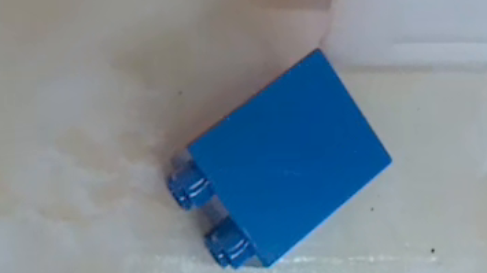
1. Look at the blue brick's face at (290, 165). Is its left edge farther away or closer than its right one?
Closer.
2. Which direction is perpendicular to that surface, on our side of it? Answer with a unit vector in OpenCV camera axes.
x=0.19, y=-0.10, z=-0.98
